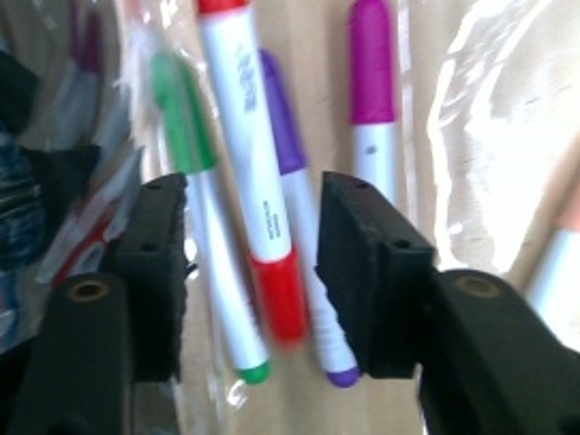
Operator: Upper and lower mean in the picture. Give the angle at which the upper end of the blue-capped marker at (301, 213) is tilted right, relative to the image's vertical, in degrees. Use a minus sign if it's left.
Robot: -11
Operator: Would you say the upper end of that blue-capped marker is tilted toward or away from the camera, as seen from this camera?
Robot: toward
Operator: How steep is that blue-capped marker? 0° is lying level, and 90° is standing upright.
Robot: 0°
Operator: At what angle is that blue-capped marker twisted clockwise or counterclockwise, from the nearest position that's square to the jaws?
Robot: counterclockwise by 13°
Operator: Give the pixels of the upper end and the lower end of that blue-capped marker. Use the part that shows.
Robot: (268, 50) and (335, 388)
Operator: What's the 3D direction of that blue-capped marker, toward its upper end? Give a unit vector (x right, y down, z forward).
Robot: x=-0.19, y=-0.96, z=-0.22
